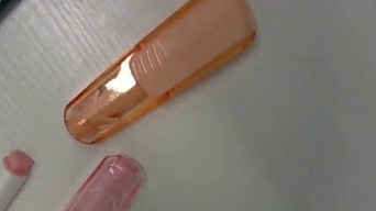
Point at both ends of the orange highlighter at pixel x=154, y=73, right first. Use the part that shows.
x=252, y=10 and x=67, y=129

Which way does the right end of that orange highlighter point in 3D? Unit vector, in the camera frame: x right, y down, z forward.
(0.87, -0.49, -0.05)

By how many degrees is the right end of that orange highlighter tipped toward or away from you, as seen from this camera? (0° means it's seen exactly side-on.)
Toward by 5°

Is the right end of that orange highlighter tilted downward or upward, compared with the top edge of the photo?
Up

